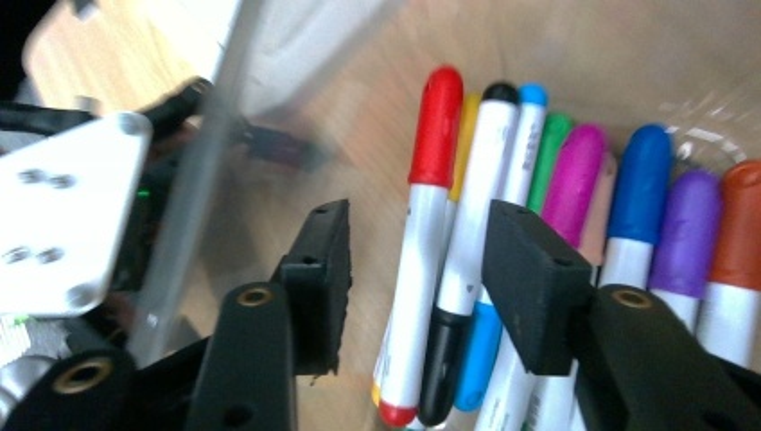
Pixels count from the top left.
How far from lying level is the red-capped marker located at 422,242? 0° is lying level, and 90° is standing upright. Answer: 8 degrees.
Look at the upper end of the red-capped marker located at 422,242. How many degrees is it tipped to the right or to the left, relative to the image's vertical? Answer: Right by 8 degrees.
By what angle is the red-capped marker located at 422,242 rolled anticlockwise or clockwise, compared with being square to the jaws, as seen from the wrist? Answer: Clockwise by 8 degrees.
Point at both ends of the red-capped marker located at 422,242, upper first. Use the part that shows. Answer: 447,66 and 395,426
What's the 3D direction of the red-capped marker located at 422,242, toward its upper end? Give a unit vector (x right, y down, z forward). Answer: [0.14, -0.99, -0.06]
